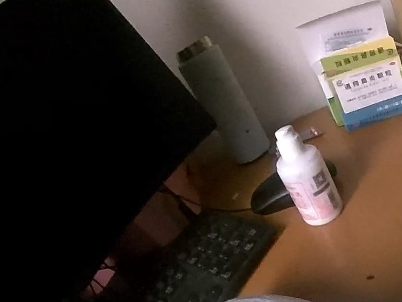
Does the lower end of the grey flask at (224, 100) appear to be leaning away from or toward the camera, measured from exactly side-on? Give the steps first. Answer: Ends: lower (259, 158); upper (190, 44)
Axis, upper to lower (right, down, forward): x=0.56, y=0.78, z=0.29
Result: Away from the camera
